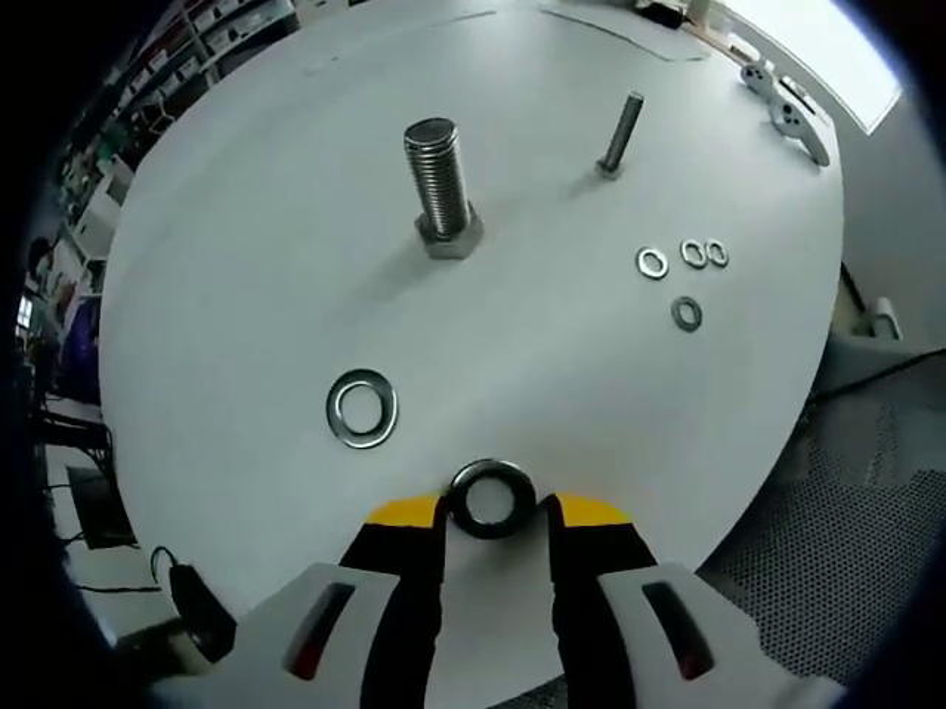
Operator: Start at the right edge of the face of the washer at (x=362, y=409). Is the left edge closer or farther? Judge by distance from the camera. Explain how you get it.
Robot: Normal (right, down, forward): x=-0.07, y=-0.22, z=-0.97
Result: Farther
